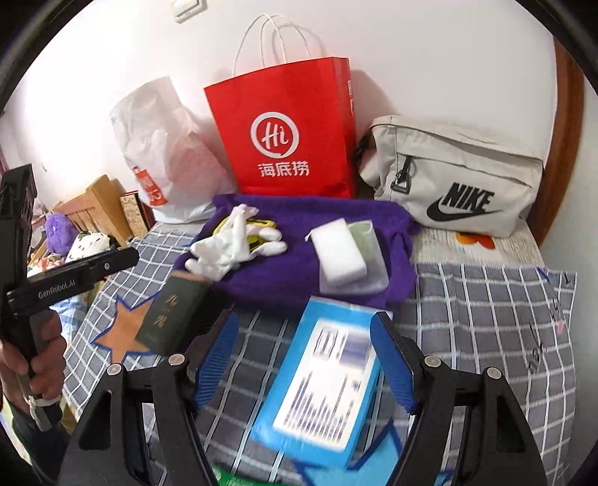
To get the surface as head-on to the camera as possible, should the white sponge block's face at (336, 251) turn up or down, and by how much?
Turn it 28° down
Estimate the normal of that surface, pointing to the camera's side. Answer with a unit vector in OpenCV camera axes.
[-0.30, -0.49, -0.82]
